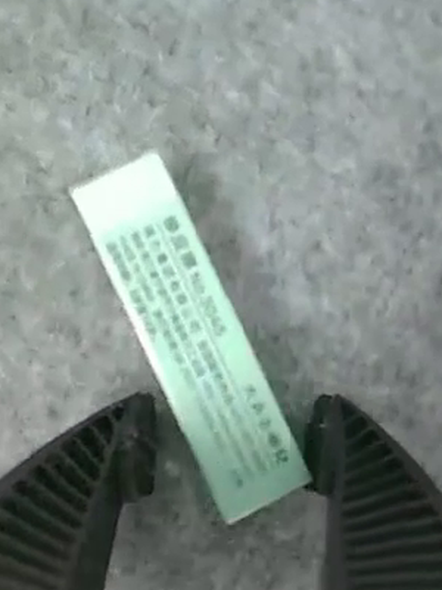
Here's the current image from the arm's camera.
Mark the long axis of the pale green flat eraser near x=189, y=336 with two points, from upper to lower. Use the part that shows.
x=109, y=171 and x=271, y=504
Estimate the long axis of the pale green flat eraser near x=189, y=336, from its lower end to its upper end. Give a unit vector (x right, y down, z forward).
[-0.43, -0.90, -0.04]
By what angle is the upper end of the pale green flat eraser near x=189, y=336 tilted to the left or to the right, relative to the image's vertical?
left by 26°
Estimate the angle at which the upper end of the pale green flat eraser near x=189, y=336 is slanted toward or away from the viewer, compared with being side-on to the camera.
toward by 5°
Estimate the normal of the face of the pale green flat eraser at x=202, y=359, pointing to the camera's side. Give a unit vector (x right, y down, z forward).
[0.12, -0.01, -0.99]
